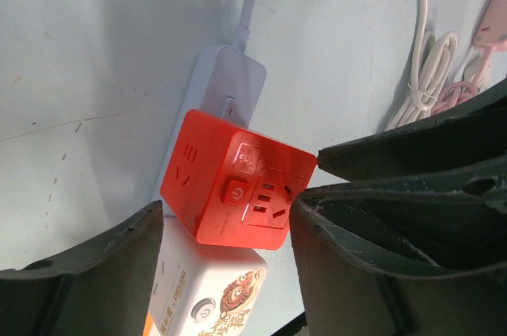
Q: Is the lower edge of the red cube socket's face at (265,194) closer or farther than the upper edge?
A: farther
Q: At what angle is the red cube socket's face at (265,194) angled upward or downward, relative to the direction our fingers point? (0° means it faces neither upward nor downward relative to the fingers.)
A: upward by 30°
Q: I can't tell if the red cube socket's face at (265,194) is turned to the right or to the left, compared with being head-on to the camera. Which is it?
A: to the right
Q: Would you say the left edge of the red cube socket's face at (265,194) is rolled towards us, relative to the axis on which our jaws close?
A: yes
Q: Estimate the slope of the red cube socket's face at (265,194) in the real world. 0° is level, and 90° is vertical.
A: 7°
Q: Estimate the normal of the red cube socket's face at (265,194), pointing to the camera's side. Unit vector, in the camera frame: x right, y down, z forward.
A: x=0.53, y=0.30, z=-0.79
